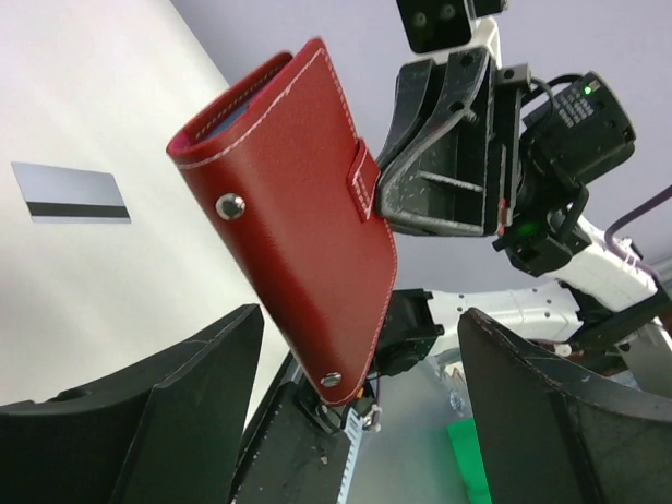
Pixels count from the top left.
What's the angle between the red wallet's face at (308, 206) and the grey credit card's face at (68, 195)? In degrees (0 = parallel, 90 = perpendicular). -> 24 degrees
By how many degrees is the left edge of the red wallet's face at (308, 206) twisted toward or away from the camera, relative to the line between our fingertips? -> 67 degrees toward the camera
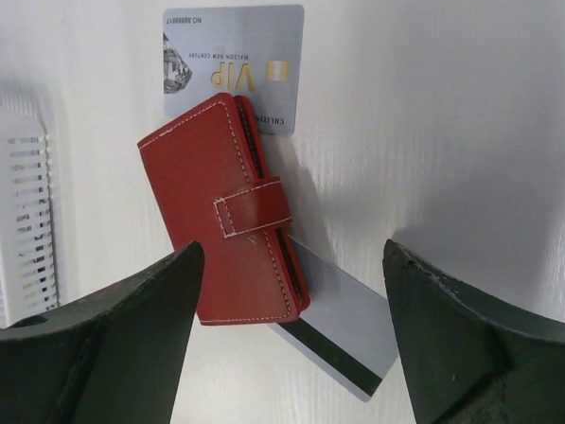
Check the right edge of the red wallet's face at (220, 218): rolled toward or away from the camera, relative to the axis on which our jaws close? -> toward the camera
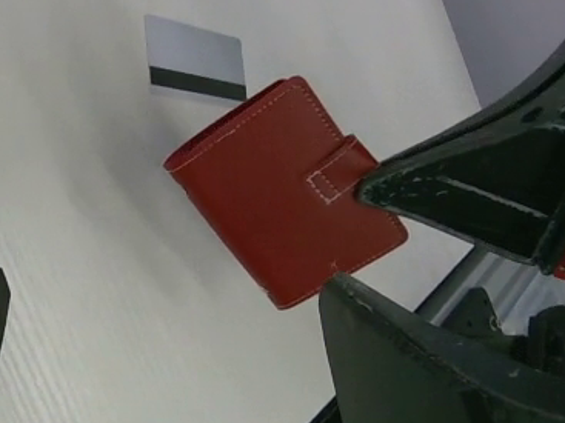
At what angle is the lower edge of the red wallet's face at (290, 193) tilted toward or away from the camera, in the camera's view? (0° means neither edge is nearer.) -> 19 degrees away from the camera
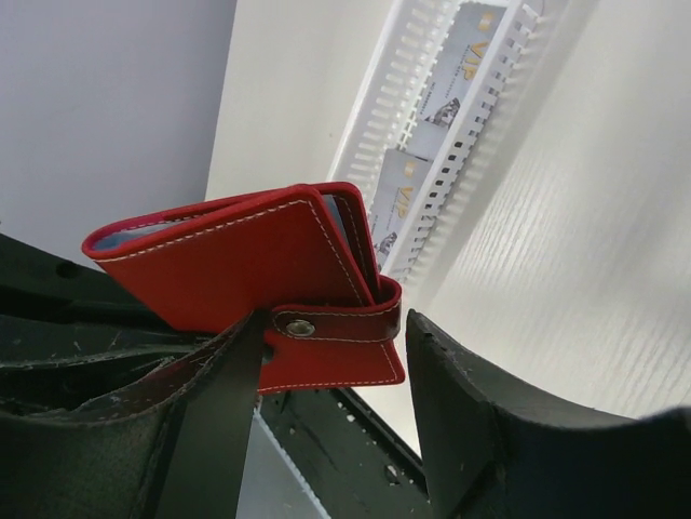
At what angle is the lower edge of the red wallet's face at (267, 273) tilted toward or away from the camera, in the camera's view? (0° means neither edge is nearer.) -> 50 degrees away from the camera
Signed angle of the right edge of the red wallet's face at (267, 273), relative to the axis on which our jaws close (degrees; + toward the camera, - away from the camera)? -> 3
